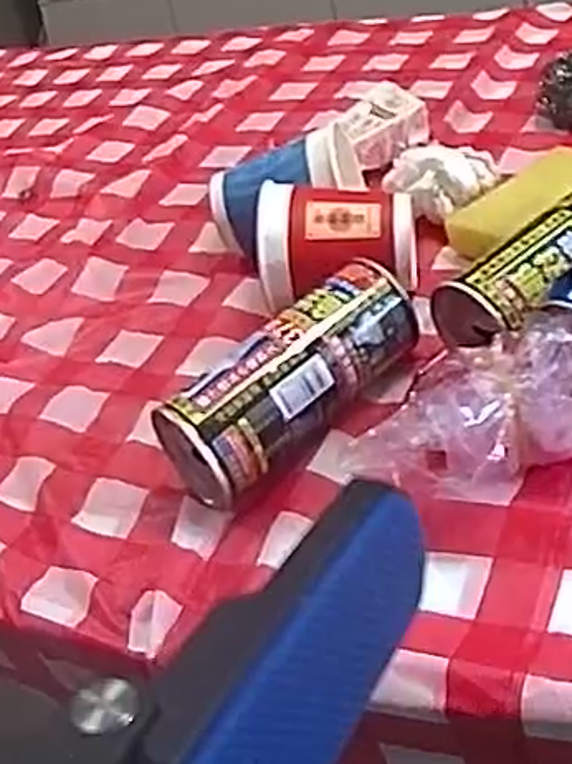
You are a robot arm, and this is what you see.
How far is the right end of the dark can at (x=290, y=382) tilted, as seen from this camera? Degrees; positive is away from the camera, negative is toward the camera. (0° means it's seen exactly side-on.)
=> 23
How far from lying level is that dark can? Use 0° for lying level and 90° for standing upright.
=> 1°
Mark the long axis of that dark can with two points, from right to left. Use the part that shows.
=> (x=406, y=287) and (x=178, y=479)
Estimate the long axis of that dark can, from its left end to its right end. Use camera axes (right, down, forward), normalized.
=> (0.72, -0.58, 0.38)
